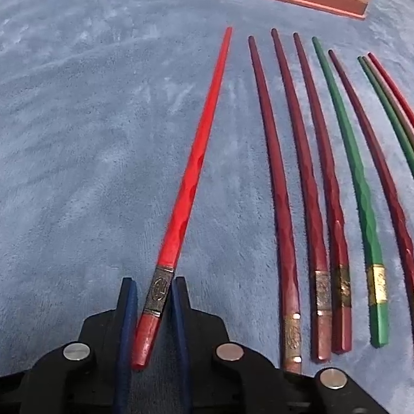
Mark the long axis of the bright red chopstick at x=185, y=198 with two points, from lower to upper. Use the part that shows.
x=134, y=369 and x=230, y=27
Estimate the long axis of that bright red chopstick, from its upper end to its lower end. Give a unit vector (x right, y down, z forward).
x=-0.19, y=0.82, z=-0.53
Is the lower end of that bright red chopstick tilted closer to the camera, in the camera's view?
yes
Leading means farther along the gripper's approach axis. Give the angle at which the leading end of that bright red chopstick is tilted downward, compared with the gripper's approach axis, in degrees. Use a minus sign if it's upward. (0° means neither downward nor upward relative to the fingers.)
-43
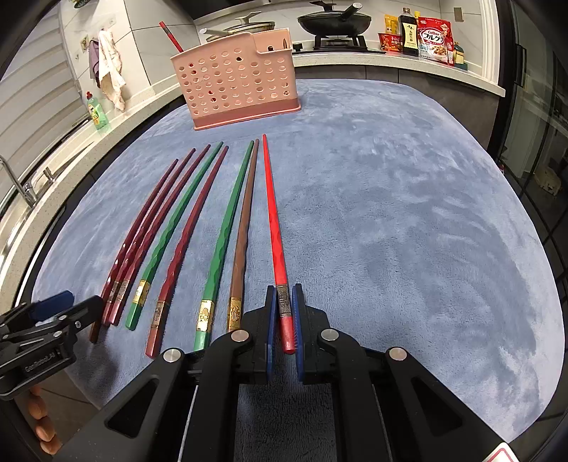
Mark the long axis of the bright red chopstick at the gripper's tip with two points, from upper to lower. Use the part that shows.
x=264, y=134 and x=290, y=354
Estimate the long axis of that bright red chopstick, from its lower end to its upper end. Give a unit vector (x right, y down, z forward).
x=-0.11, y=-0.73, z=0.67
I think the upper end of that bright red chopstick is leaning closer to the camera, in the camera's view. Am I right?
no
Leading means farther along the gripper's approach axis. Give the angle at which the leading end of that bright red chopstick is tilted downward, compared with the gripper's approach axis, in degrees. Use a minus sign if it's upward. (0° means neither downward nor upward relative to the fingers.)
-35
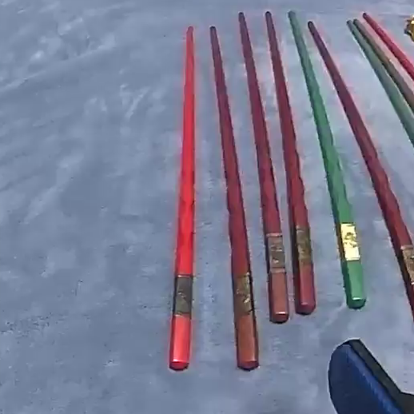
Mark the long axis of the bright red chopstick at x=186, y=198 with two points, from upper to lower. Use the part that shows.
x=189, y=26 and x=178, y=369
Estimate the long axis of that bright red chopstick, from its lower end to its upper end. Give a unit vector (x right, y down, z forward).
x=0.00, y=-0.76, z=0.64
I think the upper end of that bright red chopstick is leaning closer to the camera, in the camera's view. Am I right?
no
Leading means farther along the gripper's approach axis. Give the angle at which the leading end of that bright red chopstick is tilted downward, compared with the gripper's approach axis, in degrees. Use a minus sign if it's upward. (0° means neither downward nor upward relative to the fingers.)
-35
